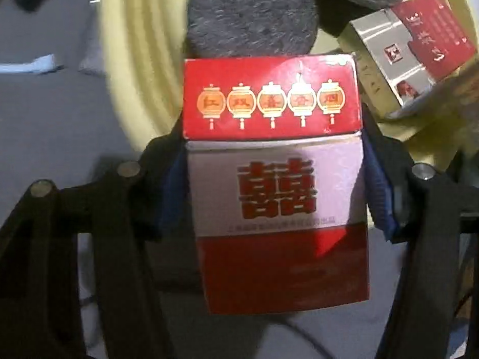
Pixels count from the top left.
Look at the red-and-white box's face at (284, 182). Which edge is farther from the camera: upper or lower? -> The lower edge.
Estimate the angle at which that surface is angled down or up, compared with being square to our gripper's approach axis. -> Up by 32°.
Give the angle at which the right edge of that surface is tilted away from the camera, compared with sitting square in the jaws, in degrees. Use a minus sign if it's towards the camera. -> 1
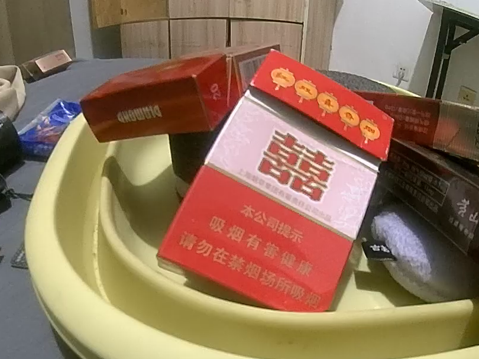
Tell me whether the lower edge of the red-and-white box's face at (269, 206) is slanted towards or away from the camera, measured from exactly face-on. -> Towards the camera.
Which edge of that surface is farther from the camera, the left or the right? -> The right edge.
